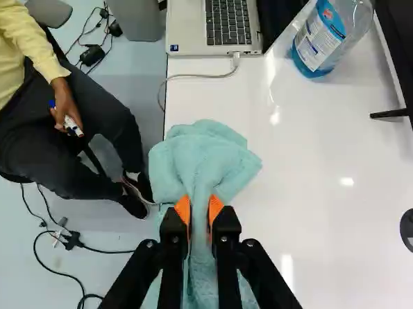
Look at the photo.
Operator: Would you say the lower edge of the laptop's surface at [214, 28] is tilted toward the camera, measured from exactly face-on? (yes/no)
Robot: yes
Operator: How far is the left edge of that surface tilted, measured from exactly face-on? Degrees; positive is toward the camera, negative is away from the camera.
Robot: 5
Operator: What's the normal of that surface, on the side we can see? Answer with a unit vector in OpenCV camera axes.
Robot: (0.04, -0.30, -0.95)
